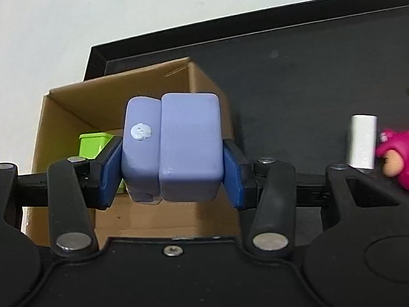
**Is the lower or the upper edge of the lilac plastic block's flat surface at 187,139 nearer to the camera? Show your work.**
Normal (right, down, forward): [0.08, -0.36, -0.93]
Result: The lower edge

